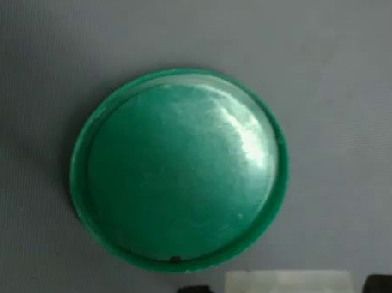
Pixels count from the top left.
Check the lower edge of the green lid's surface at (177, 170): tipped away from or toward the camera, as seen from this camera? away from the camera
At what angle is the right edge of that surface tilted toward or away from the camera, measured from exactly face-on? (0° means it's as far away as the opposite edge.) away from the camera by 4 degrees
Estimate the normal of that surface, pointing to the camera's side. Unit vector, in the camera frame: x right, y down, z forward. [0.10, 0.25, -0.96]
